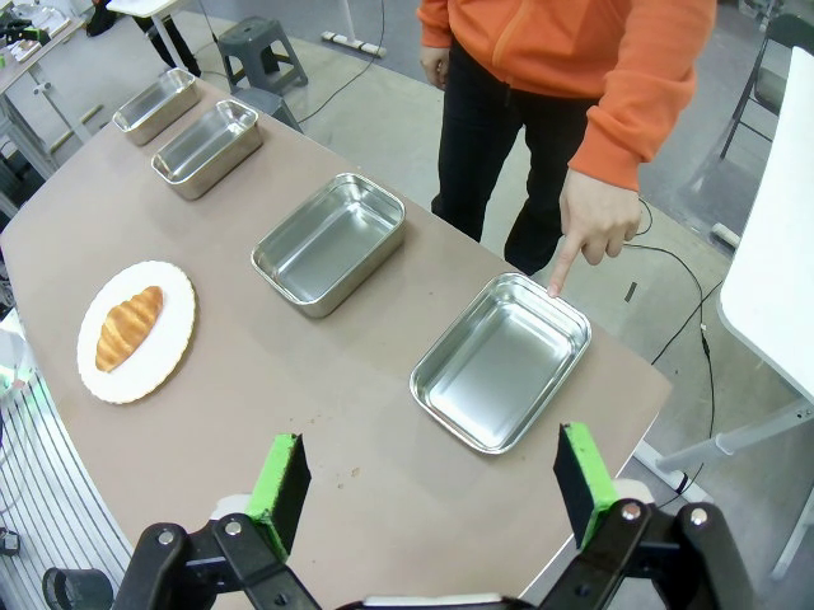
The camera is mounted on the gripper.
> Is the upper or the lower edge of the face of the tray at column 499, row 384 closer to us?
the lower edge
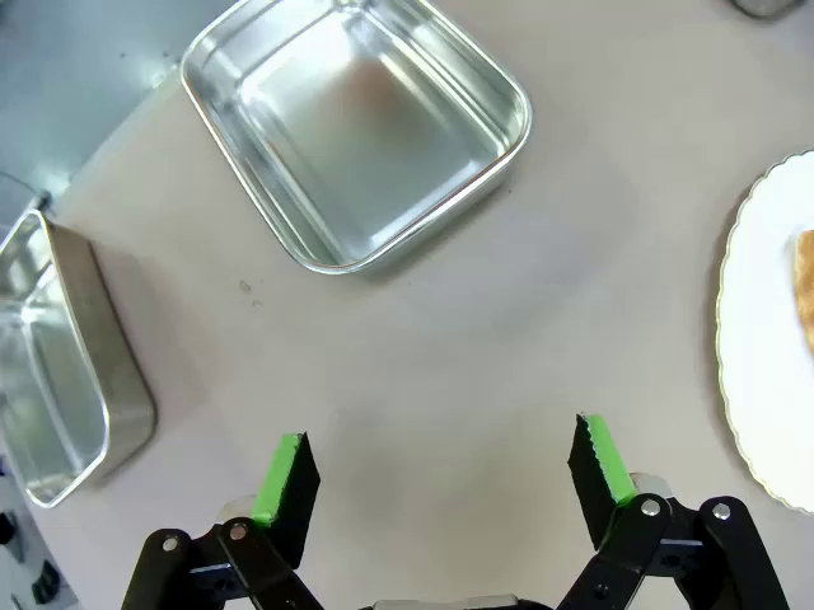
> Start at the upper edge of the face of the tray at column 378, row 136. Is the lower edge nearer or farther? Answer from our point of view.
nearer
